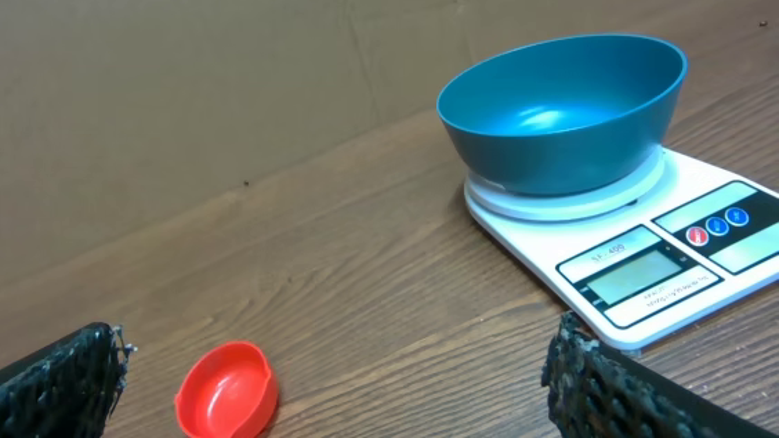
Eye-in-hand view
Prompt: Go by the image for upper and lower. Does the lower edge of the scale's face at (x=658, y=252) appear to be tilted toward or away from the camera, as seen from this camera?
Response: toward the camera

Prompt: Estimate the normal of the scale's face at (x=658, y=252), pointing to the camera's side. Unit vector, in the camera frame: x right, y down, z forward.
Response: x=-0.23, y=-0.73, z=-0.64

